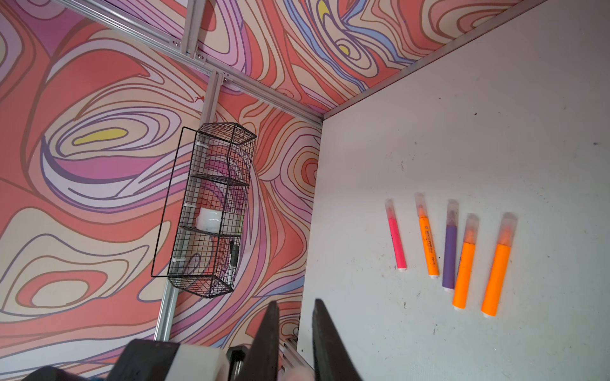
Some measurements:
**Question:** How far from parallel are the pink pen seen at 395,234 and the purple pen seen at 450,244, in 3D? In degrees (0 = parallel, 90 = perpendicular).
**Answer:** 20 degrees.

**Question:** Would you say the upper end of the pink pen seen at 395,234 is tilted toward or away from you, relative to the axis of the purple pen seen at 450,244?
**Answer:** Away.

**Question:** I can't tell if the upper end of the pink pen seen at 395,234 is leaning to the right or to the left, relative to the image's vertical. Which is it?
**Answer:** Left.

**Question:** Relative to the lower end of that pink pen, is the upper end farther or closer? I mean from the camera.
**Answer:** Farther.

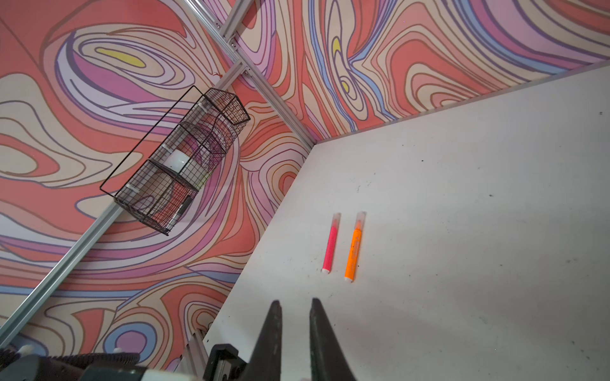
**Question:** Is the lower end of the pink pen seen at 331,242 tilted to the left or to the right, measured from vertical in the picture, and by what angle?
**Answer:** 11 degrees left.

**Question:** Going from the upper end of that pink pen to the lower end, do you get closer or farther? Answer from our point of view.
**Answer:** Closer.

